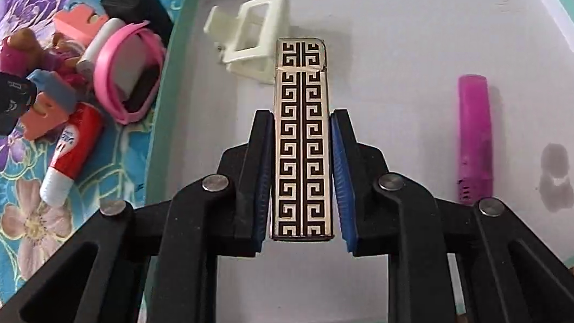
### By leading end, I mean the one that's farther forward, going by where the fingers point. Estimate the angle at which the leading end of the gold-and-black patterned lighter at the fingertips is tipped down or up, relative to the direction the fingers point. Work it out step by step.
Ends: upper (301, 38); lower (304, 242)
Axis, lower to upper (right, down, forward): [0.01, -0.94, 0.35]
Fingers: [0.03, -0.60, 0.80]
Result: 33° up

